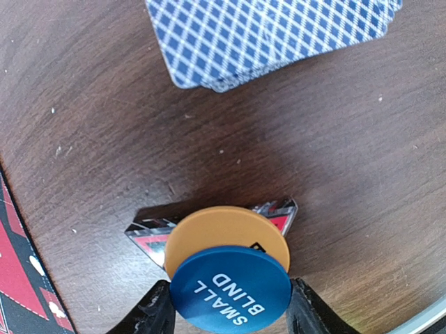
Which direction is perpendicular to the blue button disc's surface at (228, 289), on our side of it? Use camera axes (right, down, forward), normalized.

x=-0.04, y=0.19, z=-0.98

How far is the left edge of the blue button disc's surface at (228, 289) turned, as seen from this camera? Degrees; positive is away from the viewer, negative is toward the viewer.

1

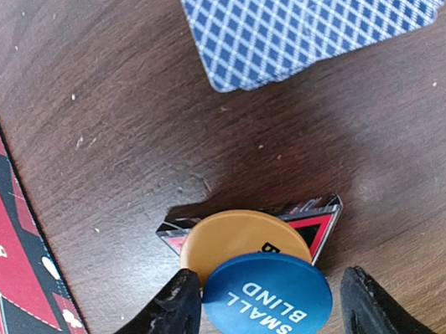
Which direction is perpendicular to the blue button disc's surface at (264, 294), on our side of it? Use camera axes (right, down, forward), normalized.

x=-0.19, y=0.17, z=-0.97

